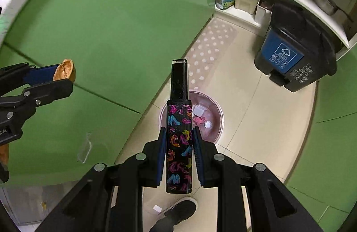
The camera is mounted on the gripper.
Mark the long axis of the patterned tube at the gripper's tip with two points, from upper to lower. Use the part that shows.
(x=179, y=59) and (x=179, y=193)

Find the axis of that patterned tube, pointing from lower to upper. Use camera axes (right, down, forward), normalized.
[0.00, -0.96, 0.28]

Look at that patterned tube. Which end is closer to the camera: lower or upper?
Lower.

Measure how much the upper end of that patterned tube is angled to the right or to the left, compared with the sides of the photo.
0°.

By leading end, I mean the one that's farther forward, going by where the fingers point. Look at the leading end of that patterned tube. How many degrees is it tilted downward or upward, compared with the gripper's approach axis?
51° up.

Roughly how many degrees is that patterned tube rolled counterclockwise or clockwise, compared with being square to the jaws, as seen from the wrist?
0°.

